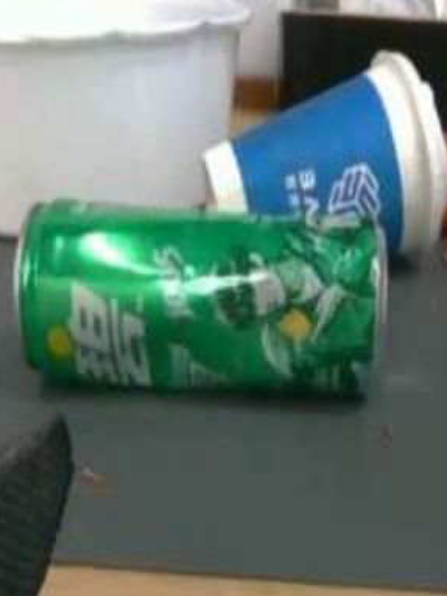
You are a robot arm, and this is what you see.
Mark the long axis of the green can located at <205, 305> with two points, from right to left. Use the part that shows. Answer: <384, 322> and <13, 287>
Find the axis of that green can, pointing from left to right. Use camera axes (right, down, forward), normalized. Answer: x=0.99, y=0.07, z=-0.11
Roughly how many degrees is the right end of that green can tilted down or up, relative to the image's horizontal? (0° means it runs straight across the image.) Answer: Down by 5°
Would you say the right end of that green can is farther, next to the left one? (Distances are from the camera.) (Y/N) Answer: N
